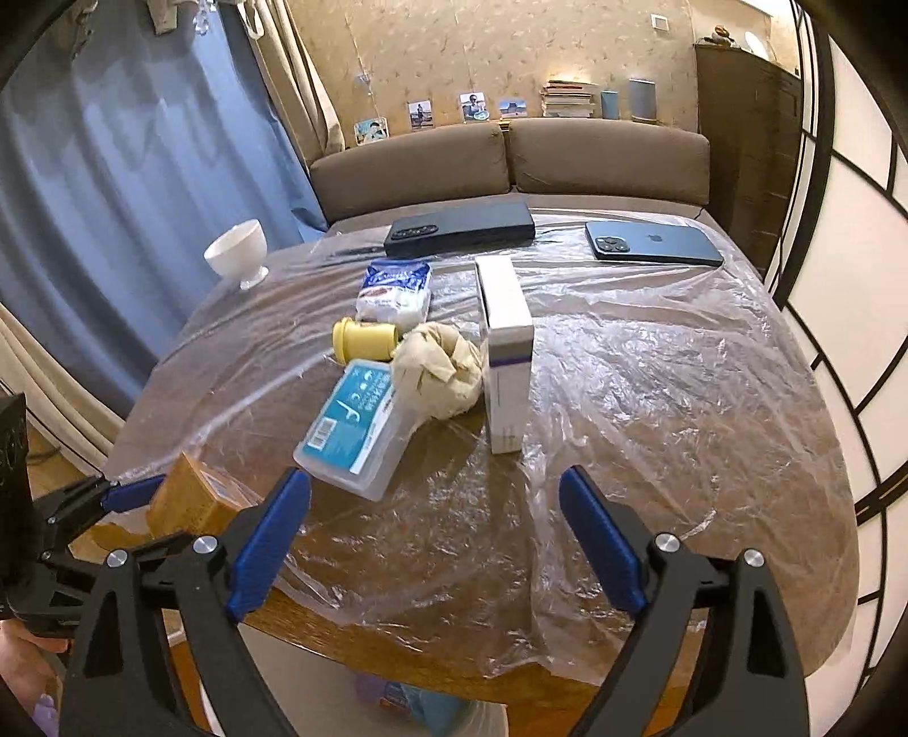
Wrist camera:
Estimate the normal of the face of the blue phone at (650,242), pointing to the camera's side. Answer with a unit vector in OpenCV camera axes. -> [-0.17, -0.64, -0.75]
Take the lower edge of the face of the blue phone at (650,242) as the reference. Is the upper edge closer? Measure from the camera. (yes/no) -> no
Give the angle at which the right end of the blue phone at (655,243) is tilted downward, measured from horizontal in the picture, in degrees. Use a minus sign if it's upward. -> 4
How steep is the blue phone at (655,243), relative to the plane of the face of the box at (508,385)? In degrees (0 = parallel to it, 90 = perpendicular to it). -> 8 deg
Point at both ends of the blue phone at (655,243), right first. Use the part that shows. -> (723,250) and (586,240)
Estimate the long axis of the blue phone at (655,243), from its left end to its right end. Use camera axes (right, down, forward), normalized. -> [0.98, -0.02, -0.21]
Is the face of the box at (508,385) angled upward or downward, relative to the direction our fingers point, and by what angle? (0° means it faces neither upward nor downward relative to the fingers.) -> downward by 37 deg
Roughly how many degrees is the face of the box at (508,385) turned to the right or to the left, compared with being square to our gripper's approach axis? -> 0 deg
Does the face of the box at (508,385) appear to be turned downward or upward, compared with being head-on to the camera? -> downward
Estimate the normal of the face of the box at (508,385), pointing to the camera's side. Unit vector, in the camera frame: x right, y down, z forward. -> [0.03, 0.76, -0.65]
